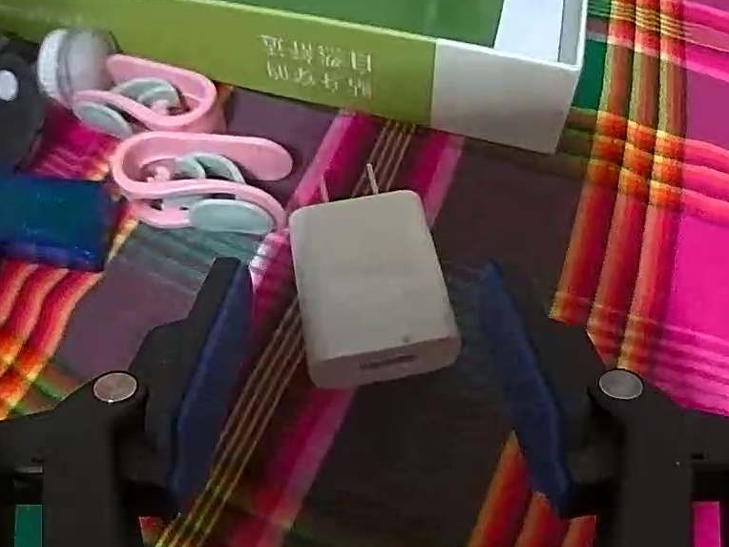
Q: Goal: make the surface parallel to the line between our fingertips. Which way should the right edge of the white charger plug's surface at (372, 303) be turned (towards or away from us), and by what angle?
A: Turn it 3° away from us.
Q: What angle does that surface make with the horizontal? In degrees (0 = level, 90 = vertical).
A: 3°.
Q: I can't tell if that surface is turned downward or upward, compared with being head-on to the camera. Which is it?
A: Up.
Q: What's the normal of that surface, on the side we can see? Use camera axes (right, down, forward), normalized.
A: [-0.05, -0.39, -0.92]
